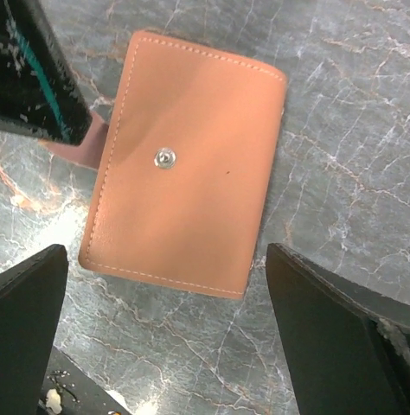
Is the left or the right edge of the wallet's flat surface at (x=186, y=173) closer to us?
left
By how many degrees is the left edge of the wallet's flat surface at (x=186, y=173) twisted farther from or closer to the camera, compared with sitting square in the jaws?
closer by 10 degrees
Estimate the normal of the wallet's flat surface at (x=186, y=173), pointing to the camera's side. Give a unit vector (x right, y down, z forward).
x=0.26, y=-0.06, z=-0.96
